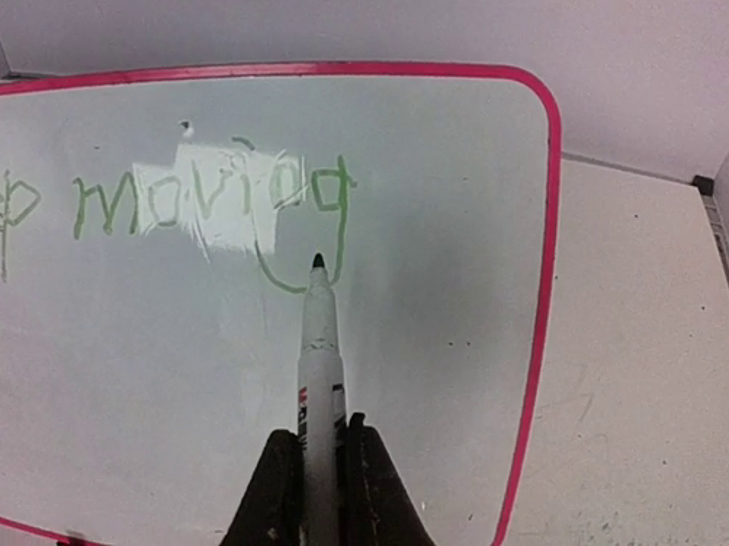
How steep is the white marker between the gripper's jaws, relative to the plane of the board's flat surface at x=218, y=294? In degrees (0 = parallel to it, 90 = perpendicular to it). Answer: 72 degrees
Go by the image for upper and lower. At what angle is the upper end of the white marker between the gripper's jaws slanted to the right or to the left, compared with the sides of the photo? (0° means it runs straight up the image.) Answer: 0 degrees
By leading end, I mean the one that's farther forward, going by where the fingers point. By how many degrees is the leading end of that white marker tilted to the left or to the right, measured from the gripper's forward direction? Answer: 0 degrees
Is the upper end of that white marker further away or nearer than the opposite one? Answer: further away
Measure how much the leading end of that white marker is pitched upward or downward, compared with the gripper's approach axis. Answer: 0 degrees
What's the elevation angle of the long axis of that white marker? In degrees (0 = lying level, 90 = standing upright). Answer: 17 degrees
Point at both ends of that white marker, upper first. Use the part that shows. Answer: x=319, y=253 and x=321, y=545
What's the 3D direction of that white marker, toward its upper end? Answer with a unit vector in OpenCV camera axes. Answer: (-0.08, -0.57, 0.82)
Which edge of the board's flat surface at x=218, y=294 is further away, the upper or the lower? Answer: lower
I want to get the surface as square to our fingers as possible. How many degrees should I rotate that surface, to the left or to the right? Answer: turn it 4 degrees right
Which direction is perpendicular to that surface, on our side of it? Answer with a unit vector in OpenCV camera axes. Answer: (0.02, 0.29, -0.96)
